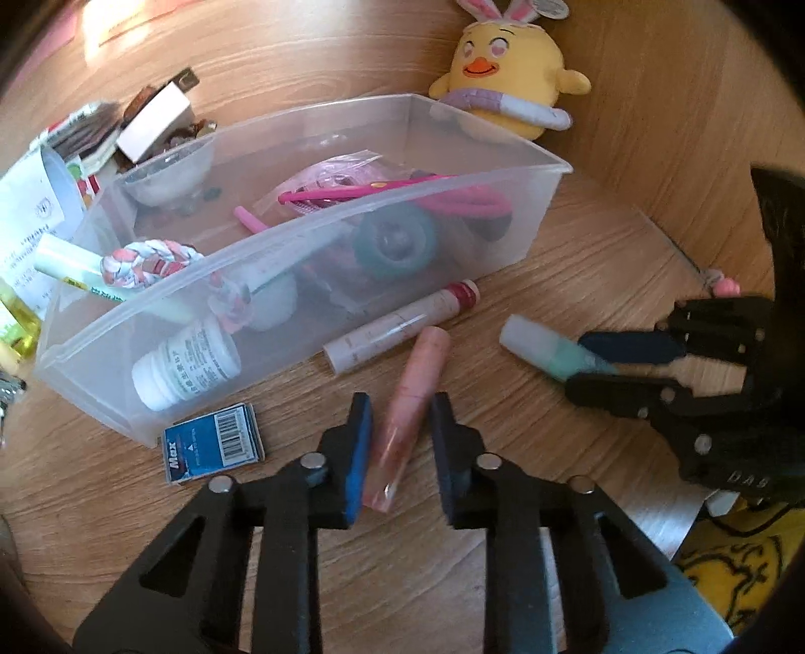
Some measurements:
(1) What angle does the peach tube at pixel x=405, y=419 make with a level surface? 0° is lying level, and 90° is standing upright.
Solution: 5 deg
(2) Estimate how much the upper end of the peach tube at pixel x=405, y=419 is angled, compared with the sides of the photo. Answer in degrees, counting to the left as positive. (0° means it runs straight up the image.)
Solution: -21
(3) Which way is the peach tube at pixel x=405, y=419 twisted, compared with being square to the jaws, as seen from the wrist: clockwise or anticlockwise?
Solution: clockwise
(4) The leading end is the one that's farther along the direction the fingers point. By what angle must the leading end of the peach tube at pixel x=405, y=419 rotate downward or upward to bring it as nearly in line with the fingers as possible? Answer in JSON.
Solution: {"turn": "down", "degrees": 43}
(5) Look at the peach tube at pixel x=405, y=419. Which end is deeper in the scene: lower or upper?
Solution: upper
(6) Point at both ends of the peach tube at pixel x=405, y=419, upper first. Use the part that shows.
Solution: x=439, y=327 and x=369, y=509
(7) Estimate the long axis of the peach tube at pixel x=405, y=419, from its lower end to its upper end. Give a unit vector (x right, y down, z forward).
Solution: (0.34, -0.80, 0.50)
